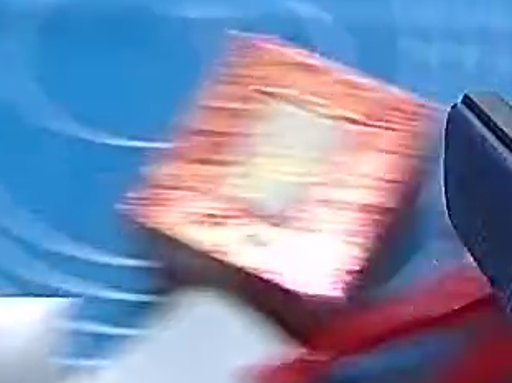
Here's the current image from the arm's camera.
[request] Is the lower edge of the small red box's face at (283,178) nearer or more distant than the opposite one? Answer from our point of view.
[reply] nearer
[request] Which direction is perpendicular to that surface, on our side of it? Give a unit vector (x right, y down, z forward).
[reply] x=-0.06, y=-0.48, z=-0.88
